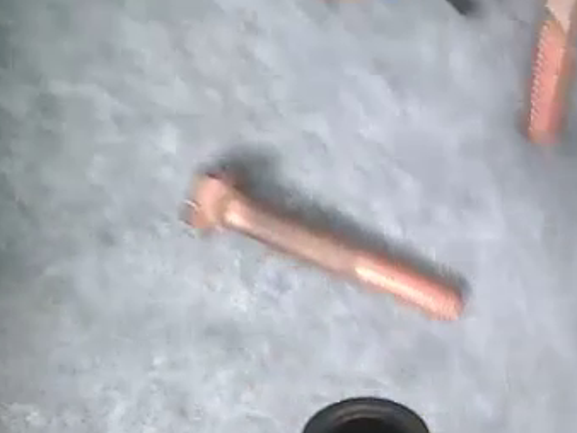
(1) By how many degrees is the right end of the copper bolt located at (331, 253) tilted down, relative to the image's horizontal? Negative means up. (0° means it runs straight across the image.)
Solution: 23
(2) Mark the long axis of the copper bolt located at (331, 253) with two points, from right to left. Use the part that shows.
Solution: (463, 307) and (191, 195)
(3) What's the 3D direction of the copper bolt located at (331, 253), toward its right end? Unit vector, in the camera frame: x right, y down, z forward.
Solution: x=0.92, y=0.38, z=0.05
